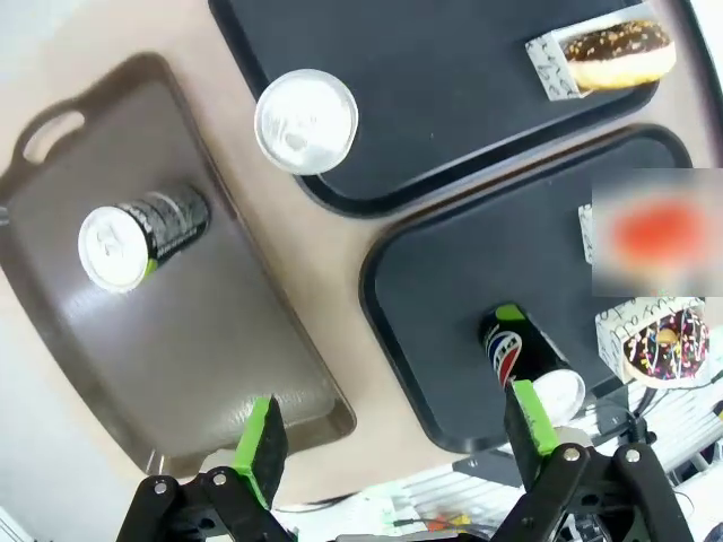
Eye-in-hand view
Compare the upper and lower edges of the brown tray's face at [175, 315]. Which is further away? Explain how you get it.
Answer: Normal (right, down, forward): (-0.01, 0.35, -0.94)
Result: Lower.
